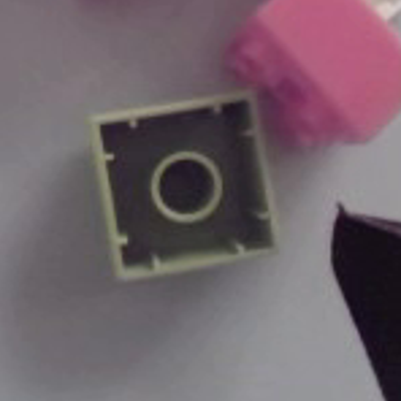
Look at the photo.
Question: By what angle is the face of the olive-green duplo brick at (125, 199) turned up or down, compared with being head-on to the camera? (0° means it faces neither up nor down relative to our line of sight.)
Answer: Down by 7°.

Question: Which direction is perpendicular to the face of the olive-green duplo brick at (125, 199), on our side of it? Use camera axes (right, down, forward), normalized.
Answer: [0.10, 0.12, -0.99]

